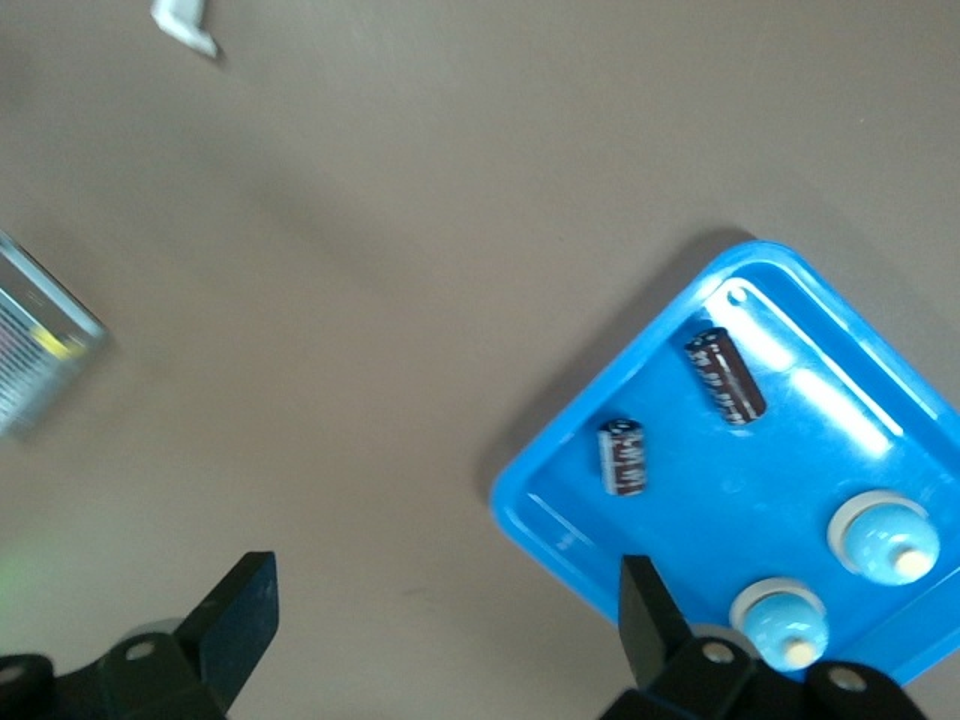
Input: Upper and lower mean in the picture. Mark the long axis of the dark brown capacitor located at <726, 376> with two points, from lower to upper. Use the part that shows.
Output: <752, 421> and <702, 332>
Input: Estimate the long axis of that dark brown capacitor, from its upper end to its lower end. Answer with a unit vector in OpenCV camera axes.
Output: x=0.54, y=0.82, z=0.16
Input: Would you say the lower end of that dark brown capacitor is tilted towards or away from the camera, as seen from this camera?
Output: away from the camera
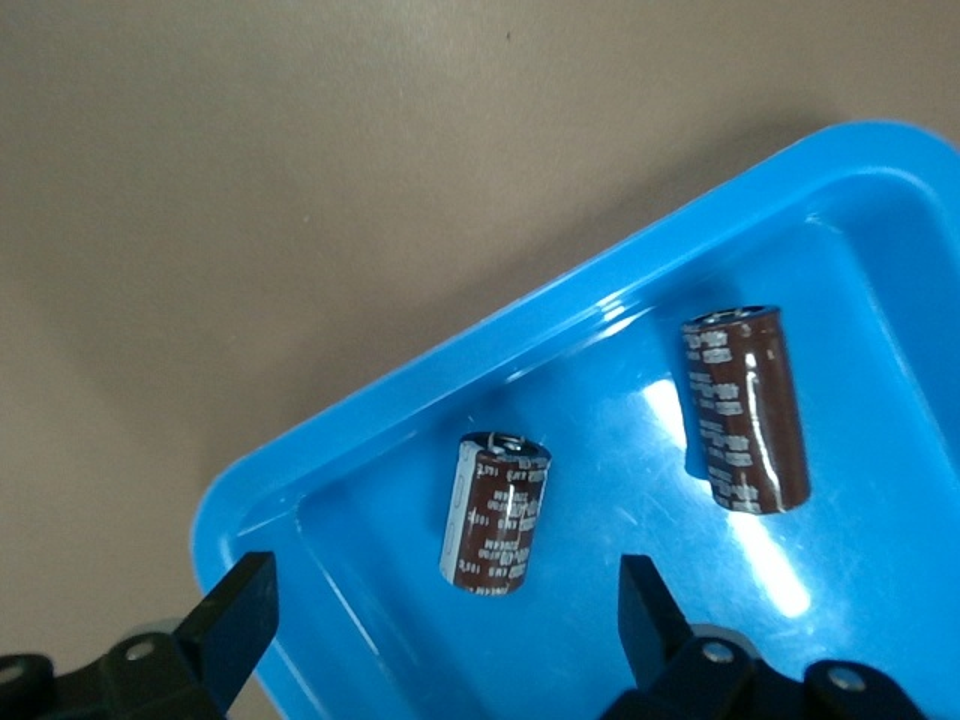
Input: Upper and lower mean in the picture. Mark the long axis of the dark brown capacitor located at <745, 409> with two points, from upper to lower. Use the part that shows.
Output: <725, 310> and <766, 513>
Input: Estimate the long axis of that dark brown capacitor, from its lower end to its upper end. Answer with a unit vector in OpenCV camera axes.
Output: x=-0.26, y=-0.96, z=-0.12
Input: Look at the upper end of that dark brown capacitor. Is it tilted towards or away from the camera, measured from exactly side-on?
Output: towards the camera
